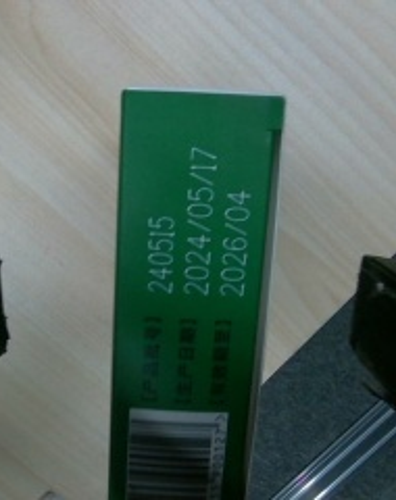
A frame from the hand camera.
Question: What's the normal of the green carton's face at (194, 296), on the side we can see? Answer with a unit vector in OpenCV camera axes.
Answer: [0.11, 0.19, -0.98]

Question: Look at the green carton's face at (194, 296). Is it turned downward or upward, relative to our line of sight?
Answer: down

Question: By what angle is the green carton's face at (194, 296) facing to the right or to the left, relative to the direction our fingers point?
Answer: left by 1 degree

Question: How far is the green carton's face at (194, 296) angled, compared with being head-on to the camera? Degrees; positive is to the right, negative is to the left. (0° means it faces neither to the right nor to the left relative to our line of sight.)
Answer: 6

